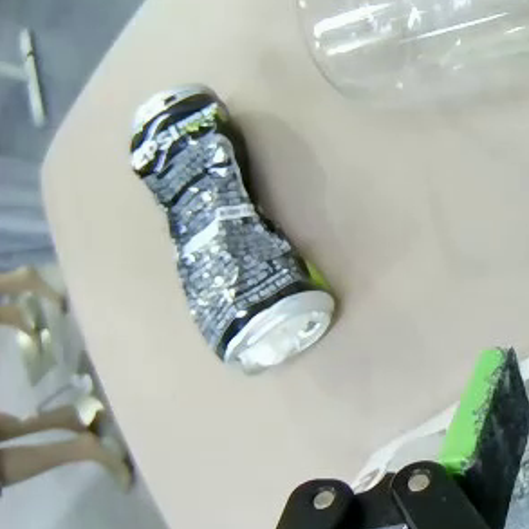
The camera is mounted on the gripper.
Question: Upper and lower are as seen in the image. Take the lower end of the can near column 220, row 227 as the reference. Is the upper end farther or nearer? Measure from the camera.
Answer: farther

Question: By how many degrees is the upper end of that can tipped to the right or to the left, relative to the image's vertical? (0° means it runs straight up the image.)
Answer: to the left by 24°

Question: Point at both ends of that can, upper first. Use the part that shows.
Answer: column 166, row 89 and column 285, row 360

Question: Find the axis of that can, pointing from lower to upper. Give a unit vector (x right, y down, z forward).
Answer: (-0.41, -0.82, 0.39)

